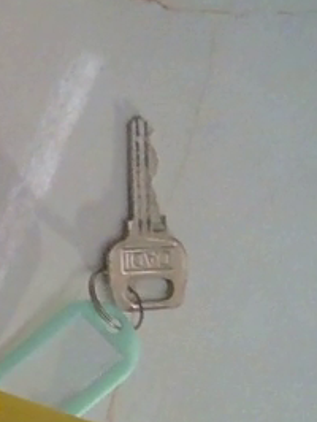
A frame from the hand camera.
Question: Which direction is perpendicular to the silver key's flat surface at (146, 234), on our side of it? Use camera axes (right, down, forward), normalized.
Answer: [0.63, 0.02, -0.78]

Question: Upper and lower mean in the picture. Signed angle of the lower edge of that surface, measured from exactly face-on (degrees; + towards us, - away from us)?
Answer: -4

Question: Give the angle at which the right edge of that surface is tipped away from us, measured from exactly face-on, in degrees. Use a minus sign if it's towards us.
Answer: 38

